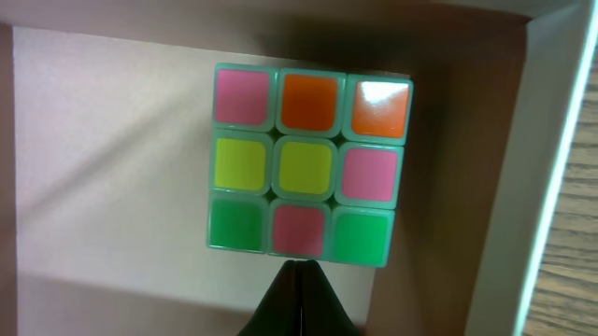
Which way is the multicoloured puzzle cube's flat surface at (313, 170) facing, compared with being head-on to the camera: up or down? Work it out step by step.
Normal (right, down, forward): (-0.04, 0.15, -0.99)
Result: Down

